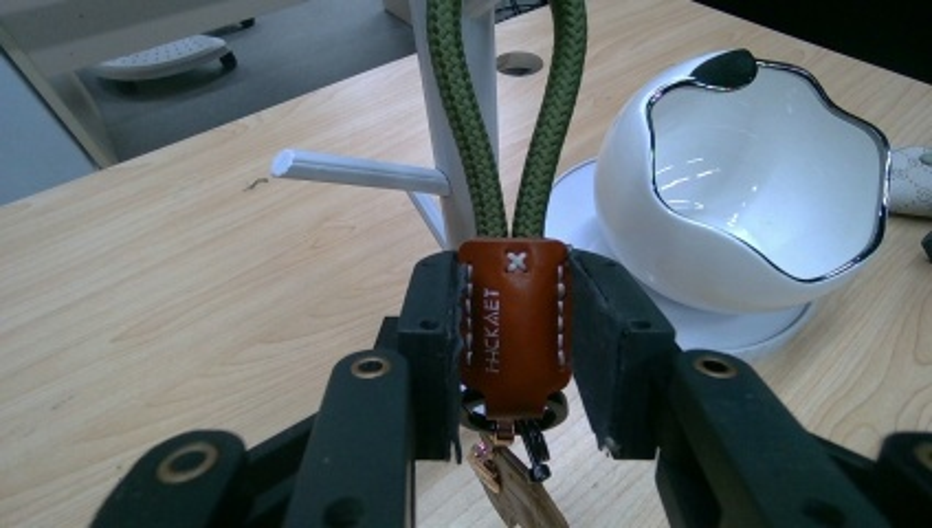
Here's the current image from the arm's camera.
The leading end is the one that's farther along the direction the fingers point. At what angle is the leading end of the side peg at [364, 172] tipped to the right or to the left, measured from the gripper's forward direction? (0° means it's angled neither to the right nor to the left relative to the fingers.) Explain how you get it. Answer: Ends: right [450, 184]; left [271, 160]
Axis, left to right (right, down, forward): (0.69, -0.02, 0.73)
Fingers: (0.00, -0.30, 0.95)
Result: to the right by 44°
